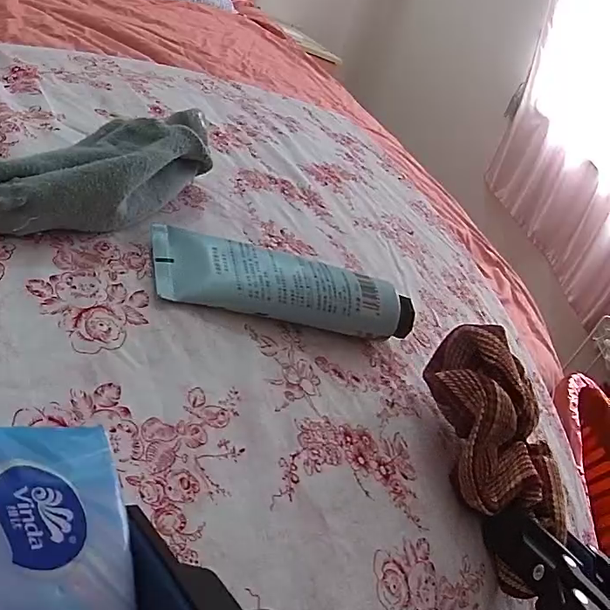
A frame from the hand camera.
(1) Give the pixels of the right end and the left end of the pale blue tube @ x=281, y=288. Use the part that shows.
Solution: x=412, y=326 and x=146, y=259
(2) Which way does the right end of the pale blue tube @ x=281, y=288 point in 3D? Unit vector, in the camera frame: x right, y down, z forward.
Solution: (0.90, 0.19, 0.40)
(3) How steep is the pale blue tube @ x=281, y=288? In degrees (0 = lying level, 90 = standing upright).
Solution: 7°
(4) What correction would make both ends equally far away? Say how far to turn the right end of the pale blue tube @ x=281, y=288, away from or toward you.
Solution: turn it 22° toward me
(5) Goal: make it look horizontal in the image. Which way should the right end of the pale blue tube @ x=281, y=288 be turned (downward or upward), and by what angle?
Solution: turn it 14° up
